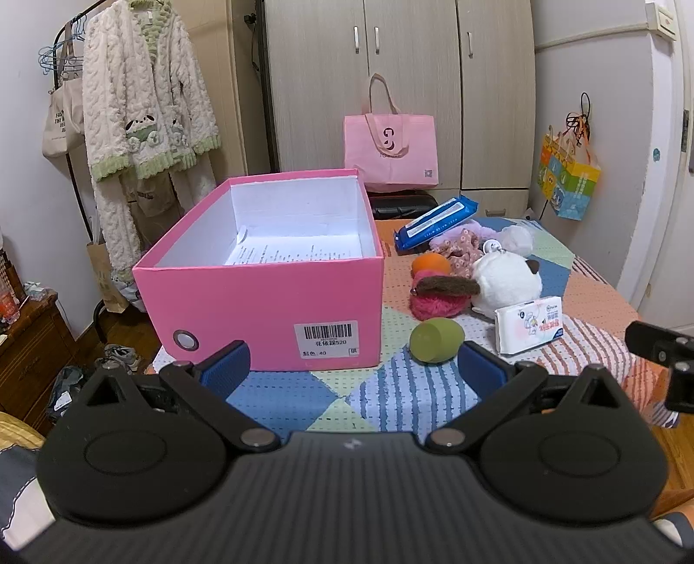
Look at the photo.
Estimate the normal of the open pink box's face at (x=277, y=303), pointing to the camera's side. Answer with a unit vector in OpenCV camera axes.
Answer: x=0.02, y=0.54, z=-0.84
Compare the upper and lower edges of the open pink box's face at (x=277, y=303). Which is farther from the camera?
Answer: Lower
